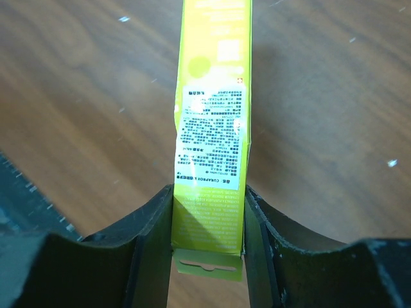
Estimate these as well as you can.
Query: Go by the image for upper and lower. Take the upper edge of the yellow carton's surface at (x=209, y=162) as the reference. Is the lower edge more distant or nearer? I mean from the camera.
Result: nearer
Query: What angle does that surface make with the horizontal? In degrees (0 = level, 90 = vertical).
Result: 20 degrees
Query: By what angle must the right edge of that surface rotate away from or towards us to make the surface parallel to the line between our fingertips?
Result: turn it away from us by 9 degrees
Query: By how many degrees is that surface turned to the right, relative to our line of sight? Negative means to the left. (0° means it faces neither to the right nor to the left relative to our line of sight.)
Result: -10
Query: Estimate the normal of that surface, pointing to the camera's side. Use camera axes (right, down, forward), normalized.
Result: (-0.18, -0.19, -0.96)
